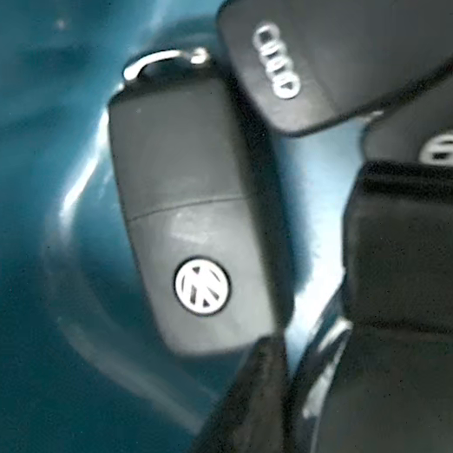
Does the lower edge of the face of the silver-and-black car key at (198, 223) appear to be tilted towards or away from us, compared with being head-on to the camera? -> away
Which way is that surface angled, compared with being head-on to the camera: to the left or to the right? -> left
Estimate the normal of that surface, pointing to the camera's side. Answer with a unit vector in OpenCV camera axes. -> [-0.32, 0.38, -0.87]
